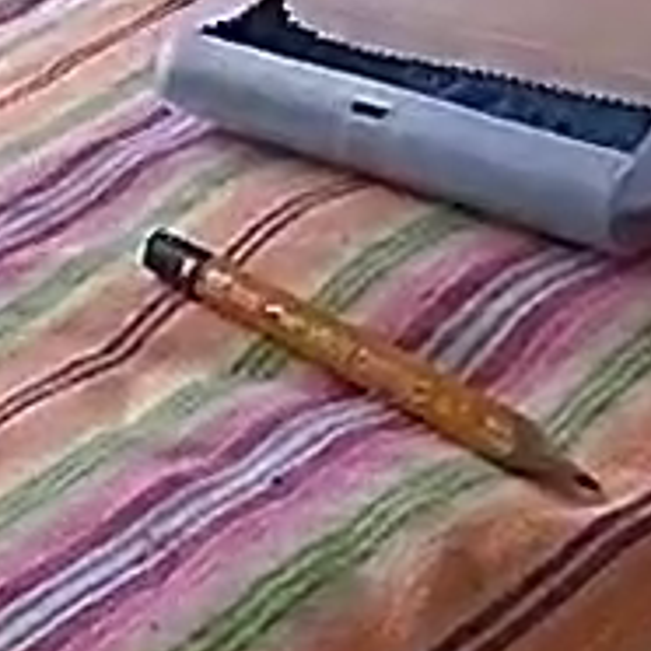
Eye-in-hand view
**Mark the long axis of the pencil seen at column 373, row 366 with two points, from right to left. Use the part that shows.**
column 599, row 488 and column 143, row 248

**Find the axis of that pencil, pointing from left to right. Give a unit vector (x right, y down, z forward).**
(0.64, 0.30, -0.70)

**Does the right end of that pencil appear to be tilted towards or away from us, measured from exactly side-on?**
Towards us

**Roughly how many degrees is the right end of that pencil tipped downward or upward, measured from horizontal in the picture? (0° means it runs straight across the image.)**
Downward by 28°

